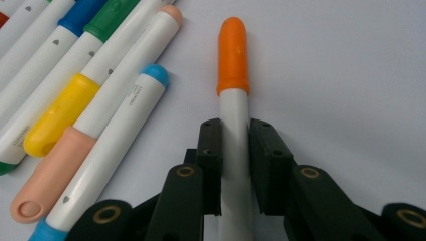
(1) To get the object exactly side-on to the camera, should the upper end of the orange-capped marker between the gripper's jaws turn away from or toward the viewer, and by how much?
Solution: Turn it toward the viewer by 15 deg
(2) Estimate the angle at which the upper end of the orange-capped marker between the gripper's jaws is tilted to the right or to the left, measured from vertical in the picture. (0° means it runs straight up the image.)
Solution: Left by 2 deg
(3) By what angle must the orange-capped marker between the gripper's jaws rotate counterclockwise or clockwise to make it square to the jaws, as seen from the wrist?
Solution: Turn it CW by 1 deg
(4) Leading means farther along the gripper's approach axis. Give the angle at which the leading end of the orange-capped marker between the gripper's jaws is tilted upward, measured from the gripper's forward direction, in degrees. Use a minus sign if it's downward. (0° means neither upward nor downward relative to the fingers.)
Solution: 58
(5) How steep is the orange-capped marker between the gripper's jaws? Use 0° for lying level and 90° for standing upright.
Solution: 3 deg
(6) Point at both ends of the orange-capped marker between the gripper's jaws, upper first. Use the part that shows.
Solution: (230, 17) and (237, 240)
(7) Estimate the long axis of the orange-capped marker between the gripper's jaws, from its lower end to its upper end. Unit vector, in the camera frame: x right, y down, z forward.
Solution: (-0.01, -0.97, 0.24)
